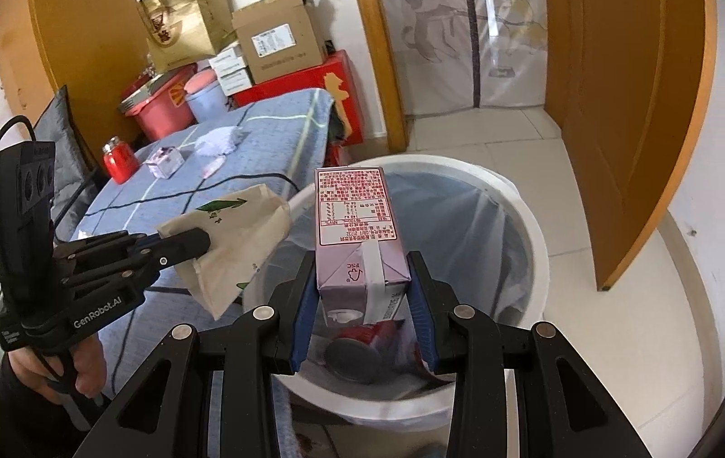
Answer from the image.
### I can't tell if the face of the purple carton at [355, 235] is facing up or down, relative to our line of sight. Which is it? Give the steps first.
Normal (right, down, forward): [-0.03, -0.59, -0.81]
Result: Up.

